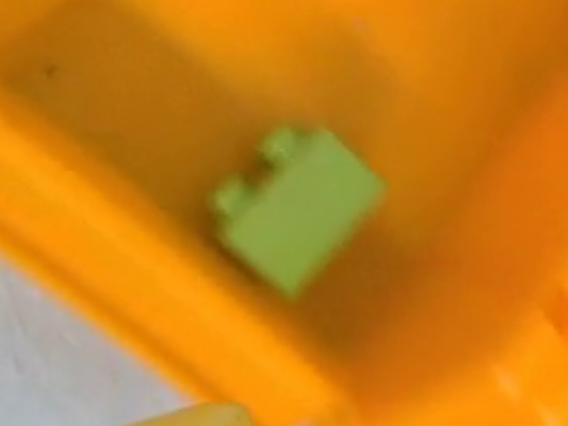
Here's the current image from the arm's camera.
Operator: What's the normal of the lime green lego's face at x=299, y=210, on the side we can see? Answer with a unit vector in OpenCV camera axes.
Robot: [0.22, 0.11, -0.97]
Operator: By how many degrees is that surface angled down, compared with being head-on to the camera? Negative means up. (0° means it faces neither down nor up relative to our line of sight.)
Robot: 6
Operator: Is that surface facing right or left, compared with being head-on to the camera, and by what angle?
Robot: 13° right
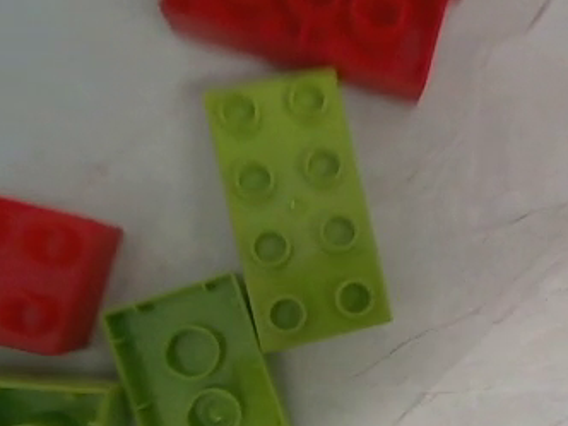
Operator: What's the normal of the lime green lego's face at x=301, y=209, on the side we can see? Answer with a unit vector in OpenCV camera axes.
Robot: [-0.06, -0.12, -0.99]
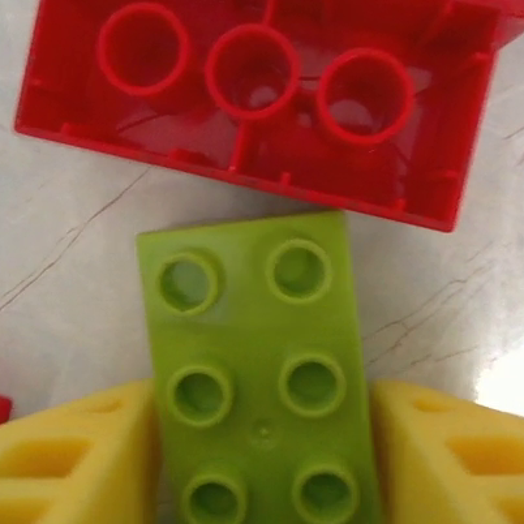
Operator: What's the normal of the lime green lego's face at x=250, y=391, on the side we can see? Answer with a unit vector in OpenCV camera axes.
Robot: [-0.07, 0.14, -0.99]
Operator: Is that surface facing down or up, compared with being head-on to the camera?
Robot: down
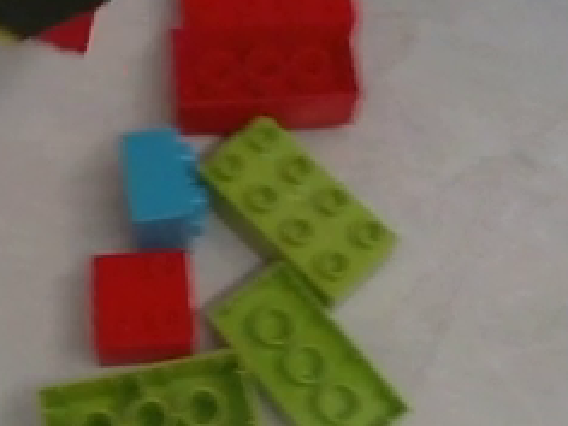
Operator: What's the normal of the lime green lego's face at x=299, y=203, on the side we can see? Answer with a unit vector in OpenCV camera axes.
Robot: [0.11, -0.45, -0.89]
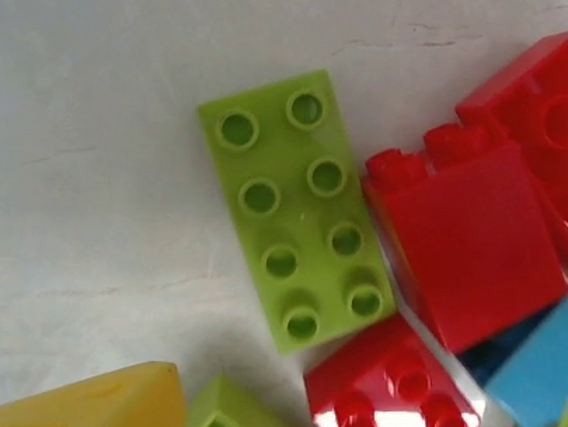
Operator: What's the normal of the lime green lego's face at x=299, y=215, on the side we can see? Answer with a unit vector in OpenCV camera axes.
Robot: [0.03, 0.20, -0.98]
